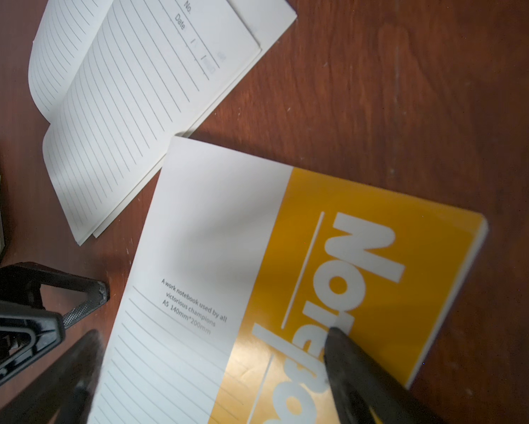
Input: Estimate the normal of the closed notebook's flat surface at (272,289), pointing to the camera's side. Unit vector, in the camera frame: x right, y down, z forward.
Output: (-0.39, -0.01, -0.92)
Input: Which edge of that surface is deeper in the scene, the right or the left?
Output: left
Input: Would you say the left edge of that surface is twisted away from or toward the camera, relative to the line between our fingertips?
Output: away
